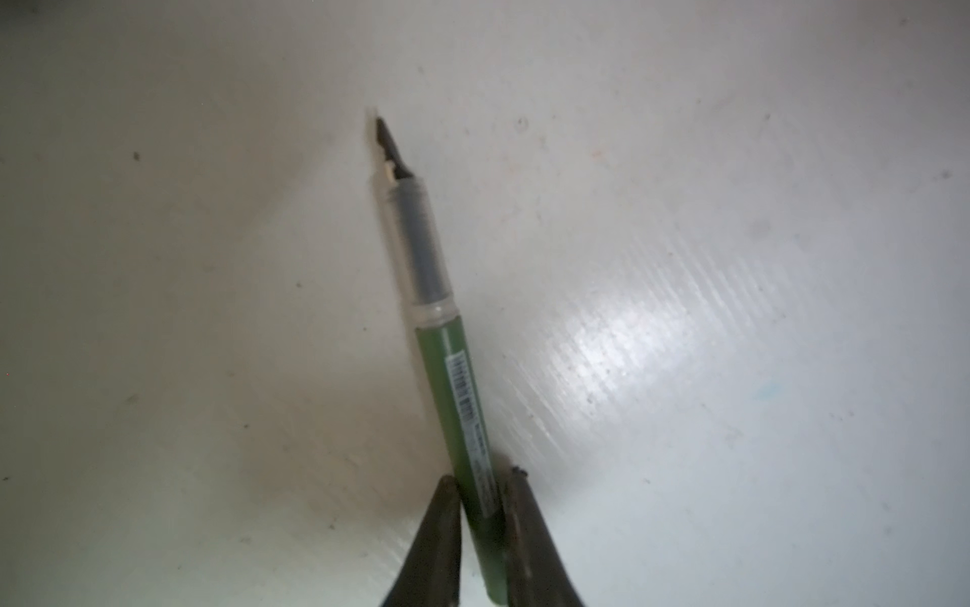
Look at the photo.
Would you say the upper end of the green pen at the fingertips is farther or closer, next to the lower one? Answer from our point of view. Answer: closer
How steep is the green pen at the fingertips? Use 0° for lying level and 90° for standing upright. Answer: 4°
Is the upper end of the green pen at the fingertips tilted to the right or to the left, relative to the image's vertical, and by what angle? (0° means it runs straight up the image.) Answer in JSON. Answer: {"direction": "left", "degrees": 14}
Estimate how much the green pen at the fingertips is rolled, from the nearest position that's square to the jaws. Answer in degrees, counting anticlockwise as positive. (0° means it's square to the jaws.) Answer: 14
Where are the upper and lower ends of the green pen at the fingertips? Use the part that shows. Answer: (386, 116) and (506, 603)
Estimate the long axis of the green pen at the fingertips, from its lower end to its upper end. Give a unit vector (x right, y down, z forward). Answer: [-0.23, -0.96, -0.13]
